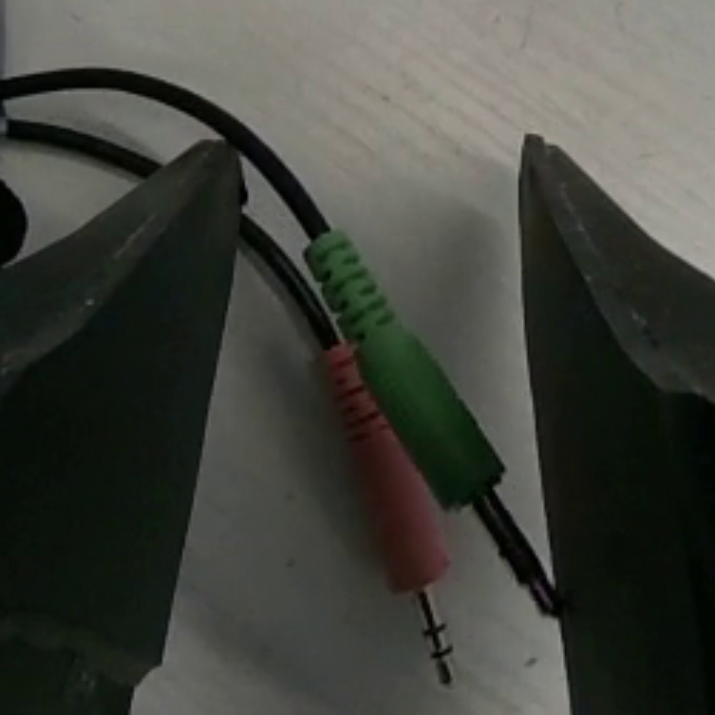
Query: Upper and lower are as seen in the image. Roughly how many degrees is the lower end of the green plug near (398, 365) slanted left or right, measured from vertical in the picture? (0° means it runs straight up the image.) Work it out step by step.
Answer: Ends: lower (483, 499); upper (317, 237)
Result: right by 32 degrees
